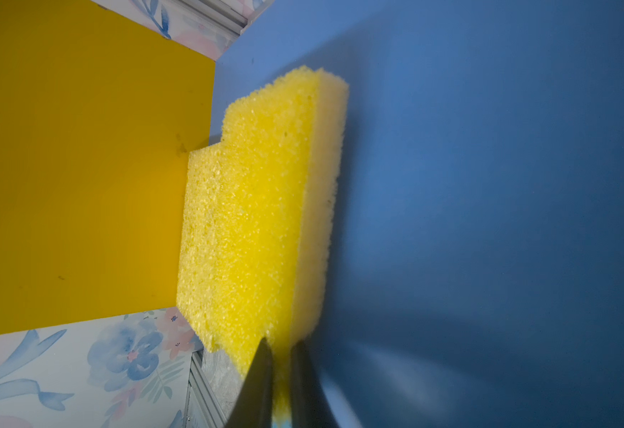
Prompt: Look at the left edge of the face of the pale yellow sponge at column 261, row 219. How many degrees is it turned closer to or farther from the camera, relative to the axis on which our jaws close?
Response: 52 degrees farther from the camera

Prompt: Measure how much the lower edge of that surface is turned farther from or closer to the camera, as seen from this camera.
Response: 1 degree closer to the camera

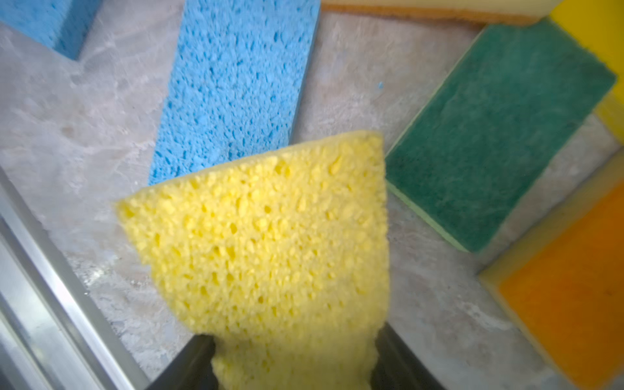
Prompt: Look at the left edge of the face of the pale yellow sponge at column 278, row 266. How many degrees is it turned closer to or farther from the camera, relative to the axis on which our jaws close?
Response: 1 degree closer to the camera

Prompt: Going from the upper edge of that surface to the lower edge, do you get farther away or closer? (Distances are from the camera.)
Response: Farther away

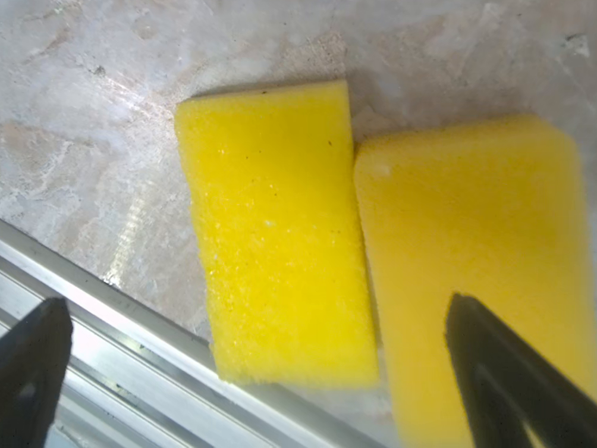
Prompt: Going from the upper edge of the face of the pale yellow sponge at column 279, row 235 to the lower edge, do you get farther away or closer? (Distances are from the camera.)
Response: Farther away

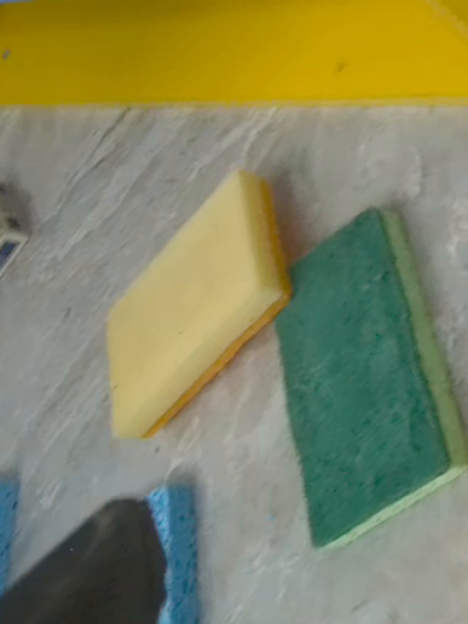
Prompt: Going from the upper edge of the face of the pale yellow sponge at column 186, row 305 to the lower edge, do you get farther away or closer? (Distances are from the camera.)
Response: Closer

